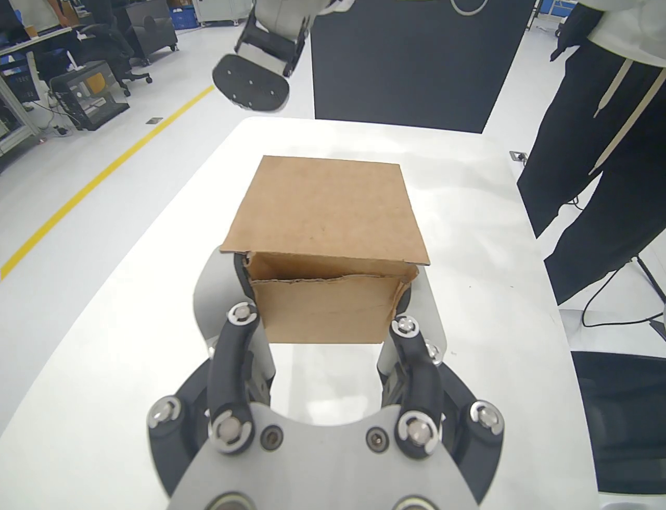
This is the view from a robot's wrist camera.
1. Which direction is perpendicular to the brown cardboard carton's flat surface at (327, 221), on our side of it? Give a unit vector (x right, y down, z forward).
[0.05, -0.68, -0.73]
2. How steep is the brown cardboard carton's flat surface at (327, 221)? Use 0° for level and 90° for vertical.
6 degrees
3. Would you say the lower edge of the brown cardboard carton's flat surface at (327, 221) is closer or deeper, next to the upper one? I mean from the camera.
Closer
